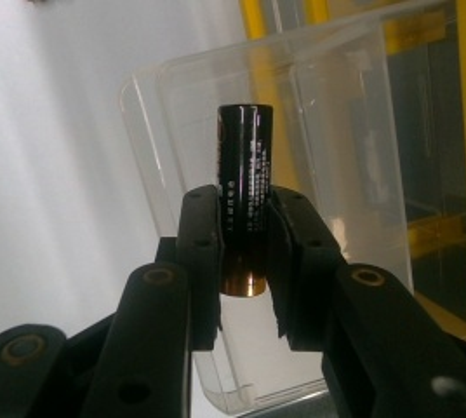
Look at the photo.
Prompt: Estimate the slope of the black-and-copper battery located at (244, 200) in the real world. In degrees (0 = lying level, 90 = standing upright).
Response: 7°

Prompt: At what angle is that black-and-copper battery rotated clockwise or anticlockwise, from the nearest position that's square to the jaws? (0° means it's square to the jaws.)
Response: anticlockwise by 1°

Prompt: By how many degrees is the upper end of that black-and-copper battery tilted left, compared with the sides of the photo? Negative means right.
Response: 0

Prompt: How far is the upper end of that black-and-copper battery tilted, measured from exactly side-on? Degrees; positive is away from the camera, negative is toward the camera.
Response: -6

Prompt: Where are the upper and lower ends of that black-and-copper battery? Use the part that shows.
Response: (245, 105) and (244, 295)

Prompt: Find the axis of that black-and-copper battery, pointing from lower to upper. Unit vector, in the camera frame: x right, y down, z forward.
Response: (0.00, -0.99, -0.12)

